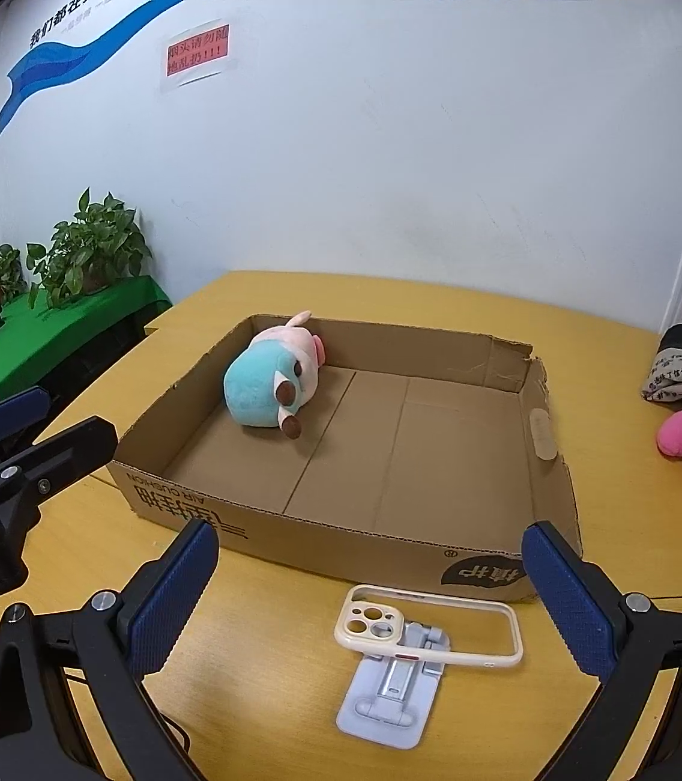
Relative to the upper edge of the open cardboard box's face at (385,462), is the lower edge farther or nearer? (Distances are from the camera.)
Nearer.

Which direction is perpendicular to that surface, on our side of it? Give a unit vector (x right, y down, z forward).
(-0.03, -0.81, -0.59)

